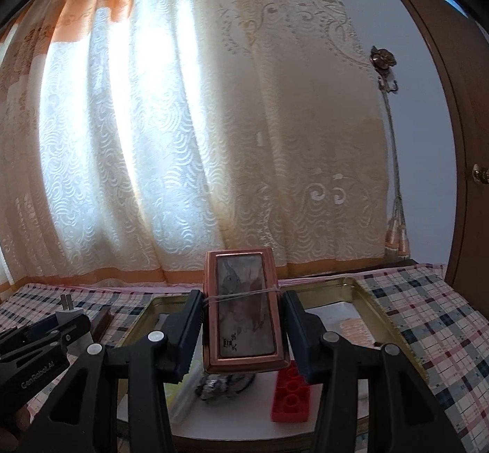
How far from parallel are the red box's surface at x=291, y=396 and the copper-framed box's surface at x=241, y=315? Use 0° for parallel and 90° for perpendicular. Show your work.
Normal (right, down, forward): (-0.16, -0.96, -0.22)
Other normal: (-0.03, -0.70, -0.71)
Result: 33 degrees

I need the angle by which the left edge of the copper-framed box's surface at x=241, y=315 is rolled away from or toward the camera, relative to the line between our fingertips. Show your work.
Normal (right, down, forward): (-0.03, -0.70, -0.71)
Line between the fingertips: (1.00, 0.00, 0.01)
Result: 2 degrees away from the camera

